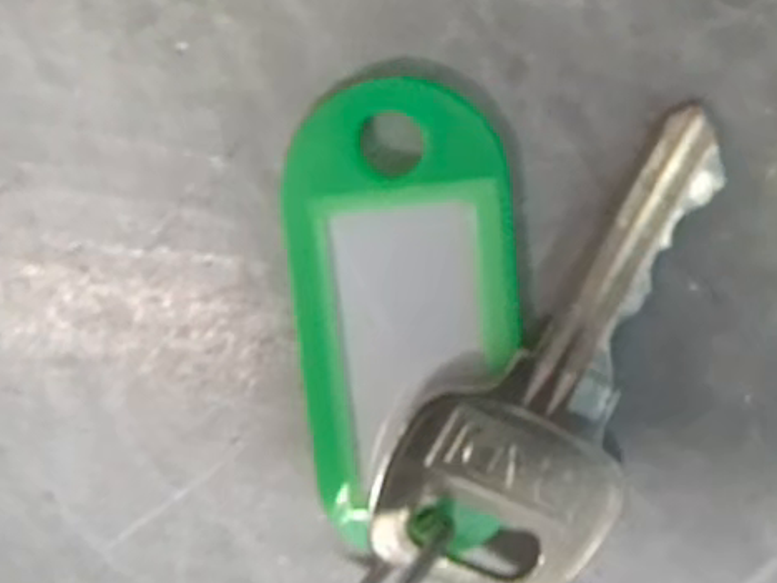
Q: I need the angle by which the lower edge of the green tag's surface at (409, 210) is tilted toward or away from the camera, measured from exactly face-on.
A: away from the camera by 22 deg
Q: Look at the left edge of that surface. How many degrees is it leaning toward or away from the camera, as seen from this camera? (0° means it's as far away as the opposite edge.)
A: away from the camera by 6 deg
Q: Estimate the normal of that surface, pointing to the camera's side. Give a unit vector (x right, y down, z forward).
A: (-0.12, 0.44, -0.89)
